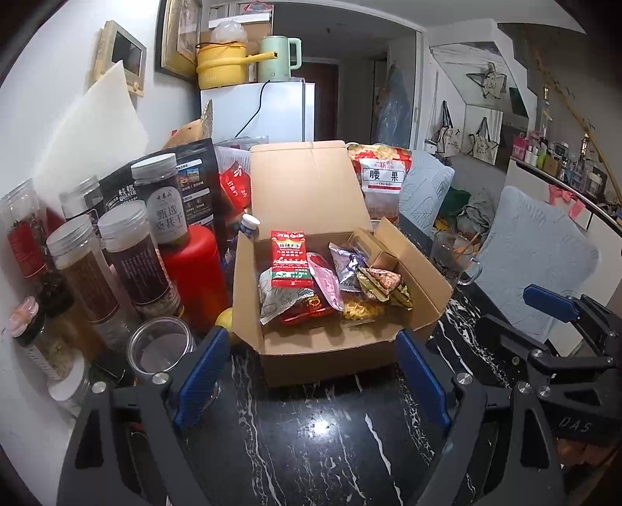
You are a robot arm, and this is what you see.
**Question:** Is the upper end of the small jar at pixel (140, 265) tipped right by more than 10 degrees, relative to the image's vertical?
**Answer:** no

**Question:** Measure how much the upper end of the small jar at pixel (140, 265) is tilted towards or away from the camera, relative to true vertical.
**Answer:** 0 degrees

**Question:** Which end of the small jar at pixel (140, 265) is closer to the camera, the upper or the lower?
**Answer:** the upper end

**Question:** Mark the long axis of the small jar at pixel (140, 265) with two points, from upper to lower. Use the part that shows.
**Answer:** (118, 205) and (168, 323)

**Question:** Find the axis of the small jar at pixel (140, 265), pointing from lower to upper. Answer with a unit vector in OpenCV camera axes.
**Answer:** (0.01, -0.83, -0.55)

